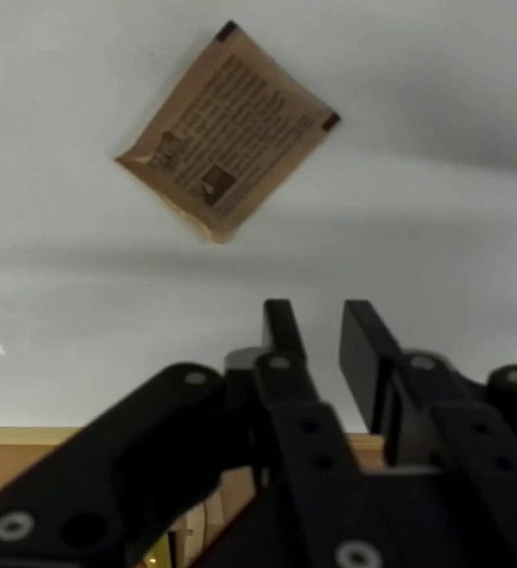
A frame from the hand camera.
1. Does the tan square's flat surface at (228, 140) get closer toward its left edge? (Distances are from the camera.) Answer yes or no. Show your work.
Normal (right, down, forward): x=0.20, y=0.62, z=-0.76
Result: Yes.
